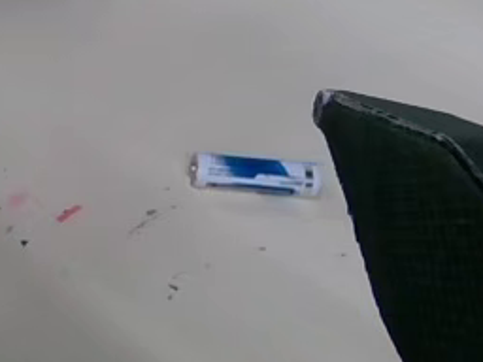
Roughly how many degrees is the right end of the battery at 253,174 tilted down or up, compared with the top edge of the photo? 5° down
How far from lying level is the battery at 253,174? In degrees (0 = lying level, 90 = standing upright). 0°
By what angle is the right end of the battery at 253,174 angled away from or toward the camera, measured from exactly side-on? 18° away
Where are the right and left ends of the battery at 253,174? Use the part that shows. 321,180 and 189,168
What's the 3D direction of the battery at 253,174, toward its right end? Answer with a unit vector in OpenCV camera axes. [0.95, 0.07, 0.29]
